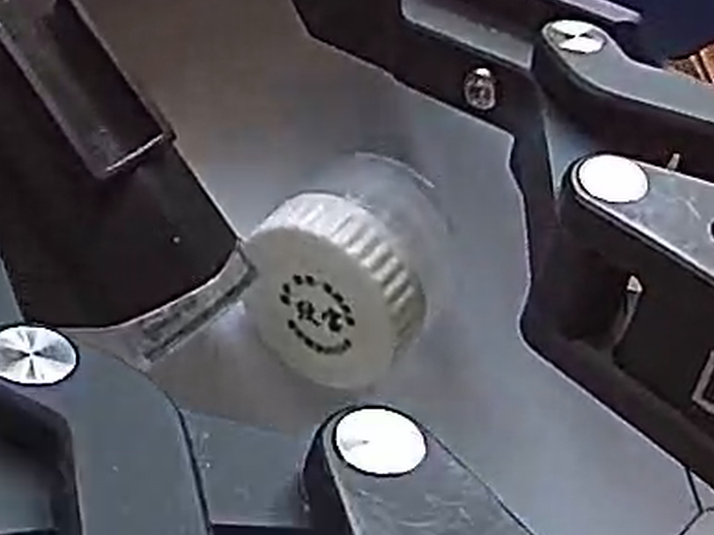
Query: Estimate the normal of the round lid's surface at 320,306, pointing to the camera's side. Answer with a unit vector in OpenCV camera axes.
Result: [-0.51, 0.56, -0.65]
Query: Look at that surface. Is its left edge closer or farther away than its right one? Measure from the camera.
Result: Farther away.
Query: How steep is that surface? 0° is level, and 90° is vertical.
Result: 87°.
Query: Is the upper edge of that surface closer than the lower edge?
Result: Yes.
